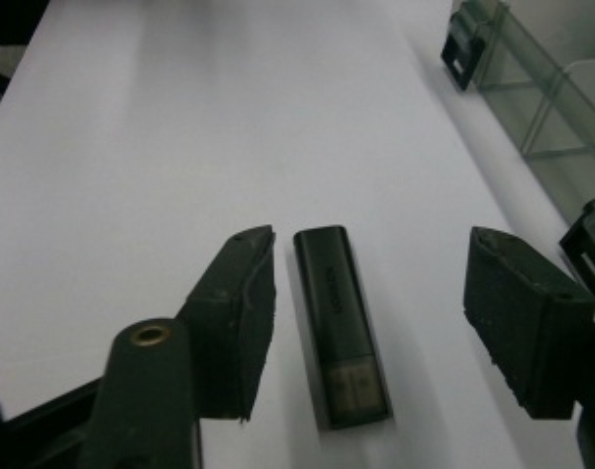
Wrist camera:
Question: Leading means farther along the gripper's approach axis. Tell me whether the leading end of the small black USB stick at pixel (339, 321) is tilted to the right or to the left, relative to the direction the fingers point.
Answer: to the left

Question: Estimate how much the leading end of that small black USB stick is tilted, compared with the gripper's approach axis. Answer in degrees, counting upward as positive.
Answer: 37

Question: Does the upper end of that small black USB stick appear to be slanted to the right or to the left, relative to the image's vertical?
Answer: to the left

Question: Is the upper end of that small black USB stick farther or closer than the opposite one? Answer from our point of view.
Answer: farther

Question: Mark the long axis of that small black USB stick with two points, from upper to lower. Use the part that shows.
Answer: (319, 227) and (361, 424)

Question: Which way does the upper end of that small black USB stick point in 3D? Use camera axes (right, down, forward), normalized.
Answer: [-0.14, -0.80, 0.58]

